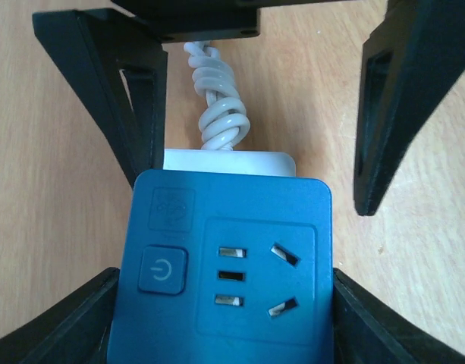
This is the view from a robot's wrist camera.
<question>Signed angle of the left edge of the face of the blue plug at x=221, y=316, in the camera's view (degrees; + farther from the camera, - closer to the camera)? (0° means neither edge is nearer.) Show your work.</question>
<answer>Normal (right, down, forward): (-0.03, -0.29, -0.96)
Result: 4</answer>
